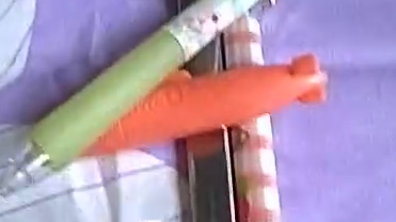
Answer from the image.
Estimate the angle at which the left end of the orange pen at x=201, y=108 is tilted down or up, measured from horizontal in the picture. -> down by 17 degrees
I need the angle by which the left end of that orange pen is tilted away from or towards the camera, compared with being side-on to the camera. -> away by 7 degrees
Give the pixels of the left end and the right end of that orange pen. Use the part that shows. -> x=78, y=145 and x=323, y=70
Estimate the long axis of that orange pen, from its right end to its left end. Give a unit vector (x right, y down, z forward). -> [-0.95, 0.29, 0.13]
